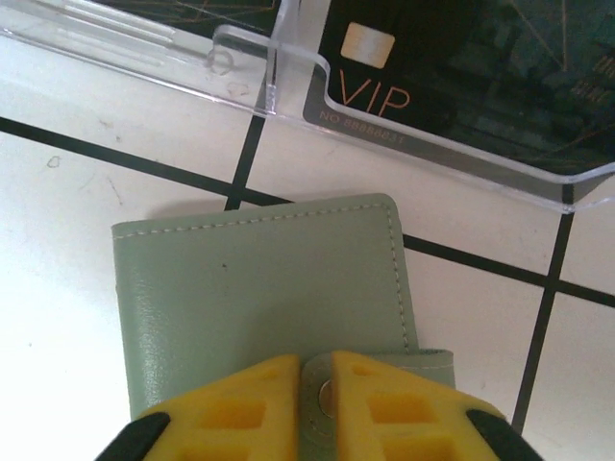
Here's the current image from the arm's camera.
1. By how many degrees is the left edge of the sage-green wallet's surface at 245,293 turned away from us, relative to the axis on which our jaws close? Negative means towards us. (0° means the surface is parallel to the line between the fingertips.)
-4
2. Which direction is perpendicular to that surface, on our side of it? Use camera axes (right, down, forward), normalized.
[0.05, -0.10, -0.99]
